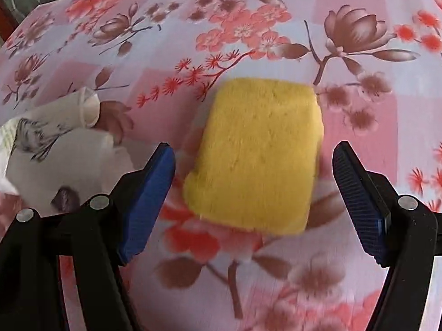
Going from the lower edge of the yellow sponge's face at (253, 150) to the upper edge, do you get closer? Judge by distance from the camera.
No.
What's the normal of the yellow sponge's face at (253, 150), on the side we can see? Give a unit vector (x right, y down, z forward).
(-0.23, -0.33, -0.92)
